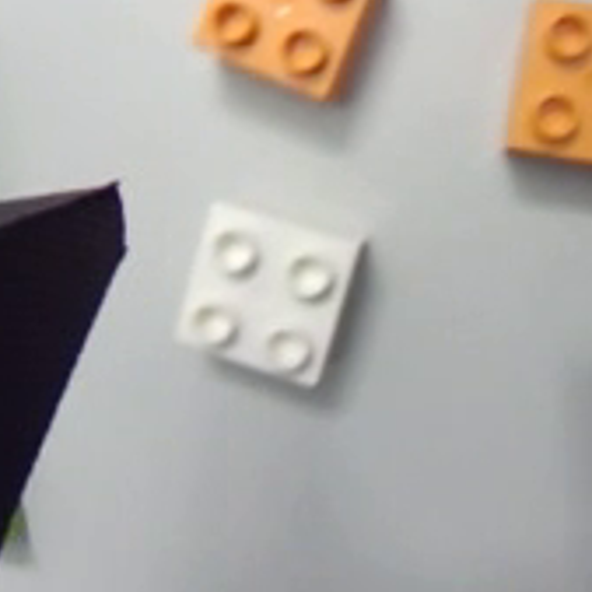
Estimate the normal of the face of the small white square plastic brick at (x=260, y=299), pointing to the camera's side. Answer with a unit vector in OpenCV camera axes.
[-0.18, 0.17, -0.97]
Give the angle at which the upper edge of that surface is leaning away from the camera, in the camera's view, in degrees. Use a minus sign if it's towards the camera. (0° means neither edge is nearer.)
-10
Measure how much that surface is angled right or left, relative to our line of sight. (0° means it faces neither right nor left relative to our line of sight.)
Left by 13 degrees.
